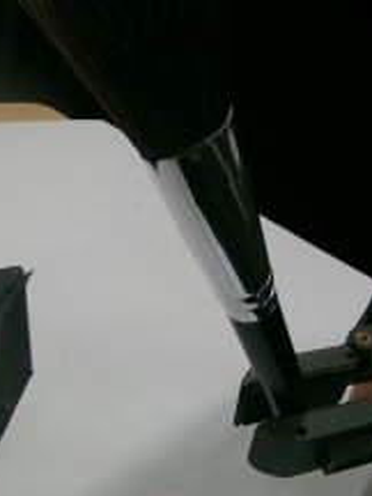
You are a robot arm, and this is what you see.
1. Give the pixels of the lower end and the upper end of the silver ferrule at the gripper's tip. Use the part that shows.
<258, 319> and <189, 134>
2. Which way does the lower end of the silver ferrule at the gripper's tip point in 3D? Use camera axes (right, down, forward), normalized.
x=0.31, y=0.66, z=0.68
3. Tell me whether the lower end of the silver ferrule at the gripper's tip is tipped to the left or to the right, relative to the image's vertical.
Right
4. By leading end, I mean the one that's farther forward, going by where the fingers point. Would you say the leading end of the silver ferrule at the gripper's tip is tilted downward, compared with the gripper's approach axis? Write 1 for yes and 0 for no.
1
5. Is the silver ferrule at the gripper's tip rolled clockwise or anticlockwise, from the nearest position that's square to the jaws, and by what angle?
Anticlockwise by 24 degrees
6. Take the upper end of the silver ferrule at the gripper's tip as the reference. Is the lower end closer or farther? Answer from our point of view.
Farther
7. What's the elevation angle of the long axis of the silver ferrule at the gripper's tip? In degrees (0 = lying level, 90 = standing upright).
48 degrees
